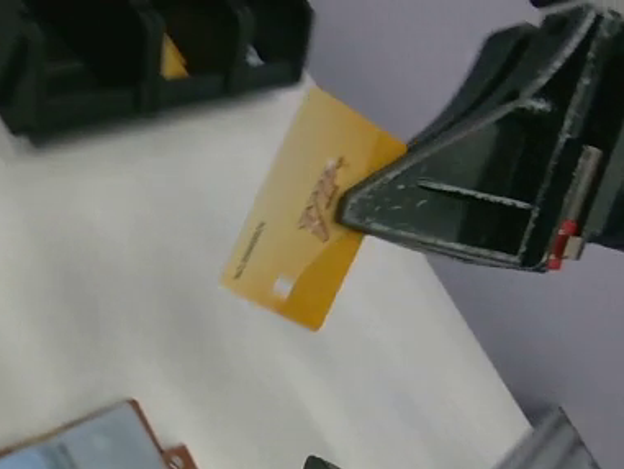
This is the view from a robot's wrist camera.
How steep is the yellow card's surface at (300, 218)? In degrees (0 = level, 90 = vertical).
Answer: 41°
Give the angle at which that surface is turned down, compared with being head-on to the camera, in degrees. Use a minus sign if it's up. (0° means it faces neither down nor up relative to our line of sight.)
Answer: -4
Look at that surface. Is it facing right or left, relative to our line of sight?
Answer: right
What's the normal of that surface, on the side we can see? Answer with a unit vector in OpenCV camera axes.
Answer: (0.41, -0.04, -0.91)
